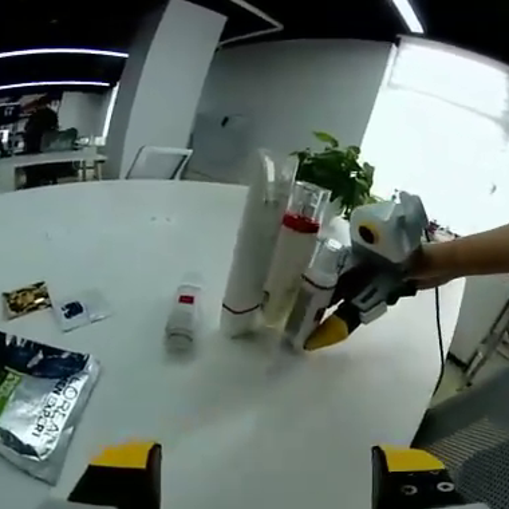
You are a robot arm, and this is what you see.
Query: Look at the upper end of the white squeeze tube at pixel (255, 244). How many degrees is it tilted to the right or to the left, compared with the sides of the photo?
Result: 13° to the right
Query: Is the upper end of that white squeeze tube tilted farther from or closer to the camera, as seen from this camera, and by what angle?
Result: 19° closer to the camera
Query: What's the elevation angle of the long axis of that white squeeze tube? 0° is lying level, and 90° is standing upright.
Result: 88°
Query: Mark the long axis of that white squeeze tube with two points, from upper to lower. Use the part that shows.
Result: (278, 153) and (235, 337)
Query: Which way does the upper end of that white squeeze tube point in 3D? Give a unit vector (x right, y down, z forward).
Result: (0.21, -0.92, -0.32)
